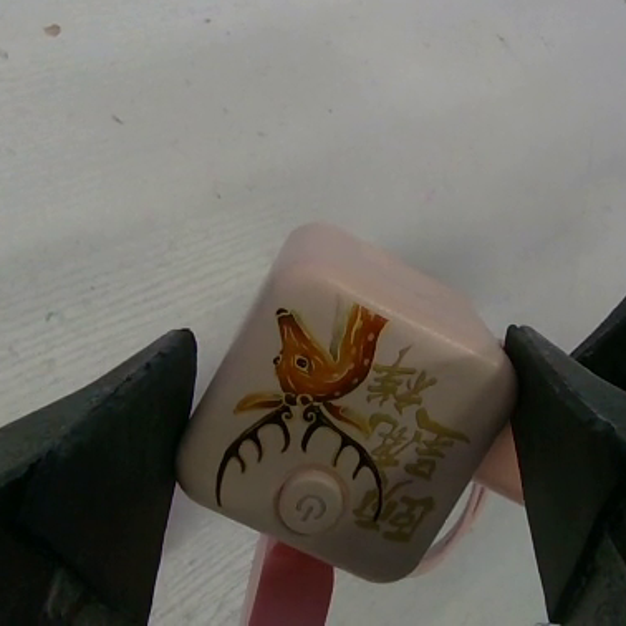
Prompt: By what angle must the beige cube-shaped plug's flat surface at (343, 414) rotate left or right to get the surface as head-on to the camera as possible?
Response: Turn it 3° left

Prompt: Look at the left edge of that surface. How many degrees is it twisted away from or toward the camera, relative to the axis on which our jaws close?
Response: 5° toward the camera

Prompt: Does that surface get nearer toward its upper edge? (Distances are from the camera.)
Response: Yes

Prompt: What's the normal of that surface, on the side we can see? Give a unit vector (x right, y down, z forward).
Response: (-0.01, 0.21, -0.98)

